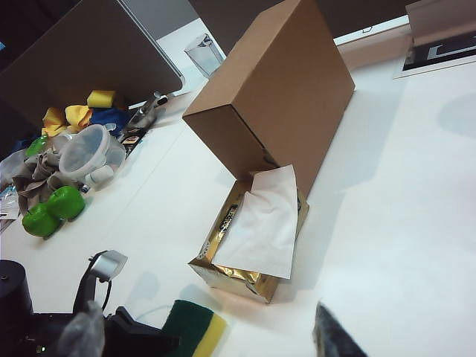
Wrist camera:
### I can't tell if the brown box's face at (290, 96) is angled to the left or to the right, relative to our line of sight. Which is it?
right

